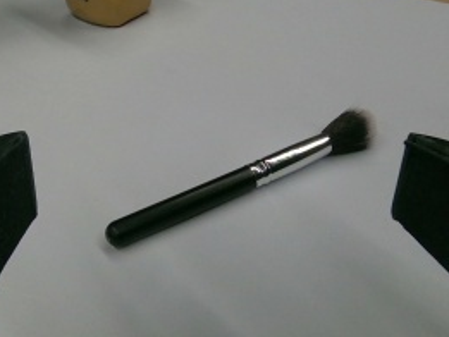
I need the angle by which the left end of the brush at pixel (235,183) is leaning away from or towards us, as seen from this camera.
22° towards.

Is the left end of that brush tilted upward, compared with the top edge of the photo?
No.

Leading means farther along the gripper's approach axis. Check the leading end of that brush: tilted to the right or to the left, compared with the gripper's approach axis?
Right.

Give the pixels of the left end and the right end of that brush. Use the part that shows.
(106,238) and (371,125)

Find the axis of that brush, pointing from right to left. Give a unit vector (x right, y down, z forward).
[-0.87, 0.37, -0.32]

